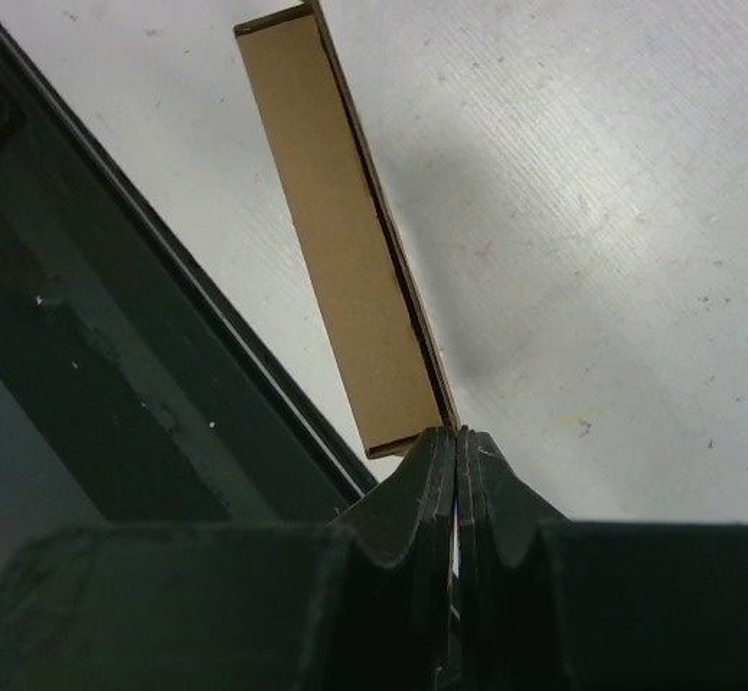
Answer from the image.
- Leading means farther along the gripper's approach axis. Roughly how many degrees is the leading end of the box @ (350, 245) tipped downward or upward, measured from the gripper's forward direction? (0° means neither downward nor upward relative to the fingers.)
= upward by 40 deg
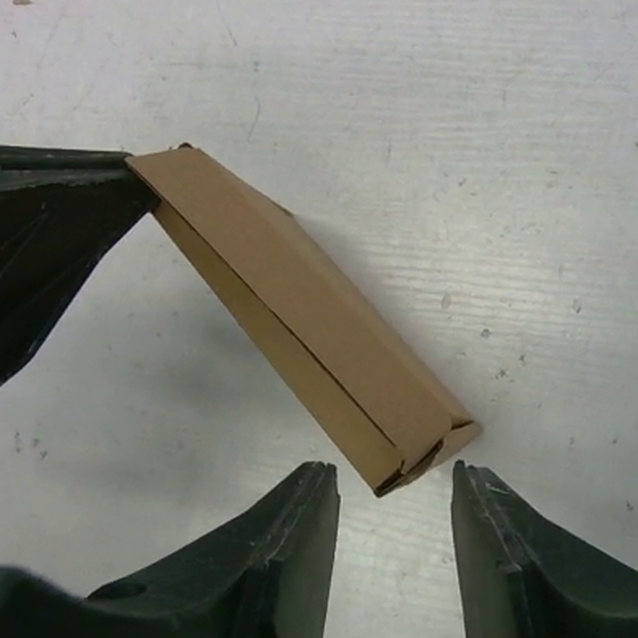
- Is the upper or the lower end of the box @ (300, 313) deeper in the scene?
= the upper end
